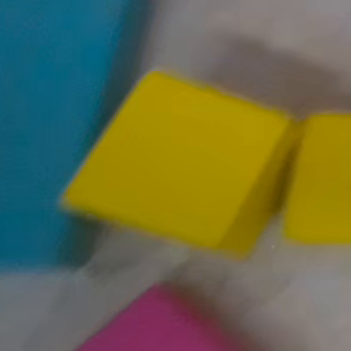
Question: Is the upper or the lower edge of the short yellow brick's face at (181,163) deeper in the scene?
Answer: Upper

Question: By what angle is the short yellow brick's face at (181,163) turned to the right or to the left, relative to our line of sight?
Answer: Left by 13 degrees

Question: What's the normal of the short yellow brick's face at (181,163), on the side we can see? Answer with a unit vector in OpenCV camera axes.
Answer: [-0.22, -0.20, -0.95]

